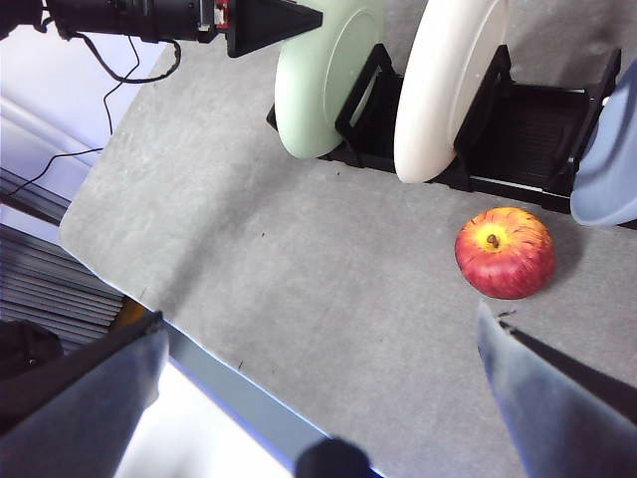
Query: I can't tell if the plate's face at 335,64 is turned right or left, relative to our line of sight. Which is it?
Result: Right.
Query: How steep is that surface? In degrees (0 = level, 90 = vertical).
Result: 75°.
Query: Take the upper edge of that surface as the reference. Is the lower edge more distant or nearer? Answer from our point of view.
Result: More distant.
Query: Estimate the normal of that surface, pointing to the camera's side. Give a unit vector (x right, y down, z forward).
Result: (0.82, 0.41, -0.40)
